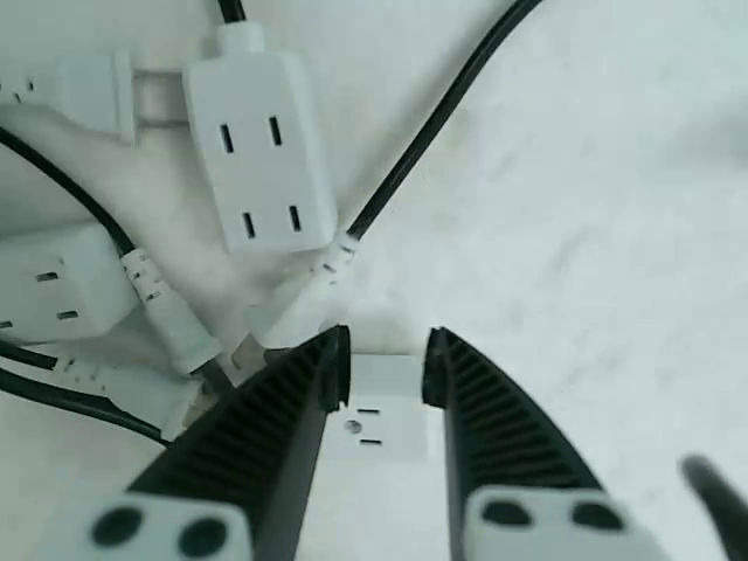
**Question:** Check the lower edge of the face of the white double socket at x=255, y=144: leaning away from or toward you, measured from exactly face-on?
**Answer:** away from me

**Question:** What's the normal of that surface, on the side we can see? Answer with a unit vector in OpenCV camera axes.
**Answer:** [-0.03, 0.38, -0.93]

